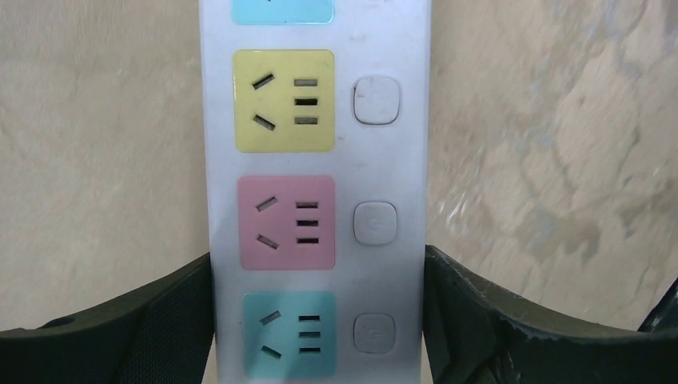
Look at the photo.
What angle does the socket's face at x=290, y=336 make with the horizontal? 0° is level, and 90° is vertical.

8°

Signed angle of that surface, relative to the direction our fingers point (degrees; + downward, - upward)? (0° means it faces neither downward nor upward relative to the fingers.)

-40

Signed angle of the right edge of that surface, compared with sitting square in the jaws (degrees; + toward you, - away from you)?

0

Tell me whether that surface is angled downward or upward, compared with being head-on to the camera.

Down

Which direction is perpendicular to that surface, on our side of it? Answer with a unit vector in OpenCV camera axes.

(-0.01, 0.13, -0.99)

